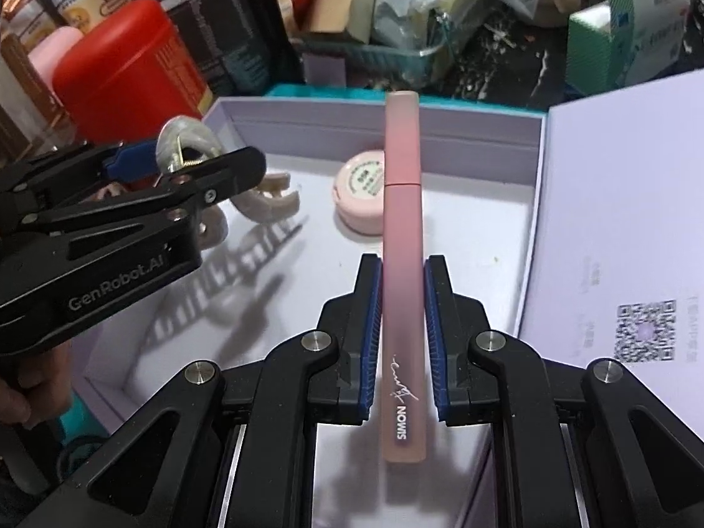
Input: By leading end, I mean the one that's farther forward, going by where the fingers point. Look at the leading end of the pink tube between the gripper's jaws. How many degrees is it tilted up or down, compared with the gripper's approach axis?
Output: Up by 43 degrees
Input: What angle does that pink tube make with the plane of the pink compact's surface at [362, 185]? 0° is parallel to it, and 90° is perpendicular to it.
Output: 5 degrees
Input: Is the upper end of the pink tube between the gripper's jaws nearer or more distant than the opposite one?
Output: More distant
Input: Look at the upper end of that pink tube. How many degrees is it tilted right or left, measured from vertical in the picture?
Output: 0 degrees
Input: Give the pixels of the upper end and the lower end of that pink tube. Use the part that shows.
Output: [403, 91] and [403, 463]
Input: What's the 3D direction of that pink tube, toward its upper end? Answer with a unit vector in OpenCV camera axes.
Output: x=0.05, y=-0.96, z=0.29
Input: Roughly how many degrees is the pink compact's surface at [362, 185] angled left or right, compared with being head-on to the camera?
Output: Left by 21 degrees
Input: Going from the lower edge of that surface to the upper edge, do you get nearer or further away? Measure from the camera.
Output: Further away
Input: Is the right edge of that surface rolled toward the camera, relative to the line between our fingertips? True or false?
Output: True
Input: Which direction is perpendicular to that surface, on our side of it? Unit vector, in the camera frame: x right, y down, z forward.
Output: x=-0.33, y=-0.37, z=-0.87
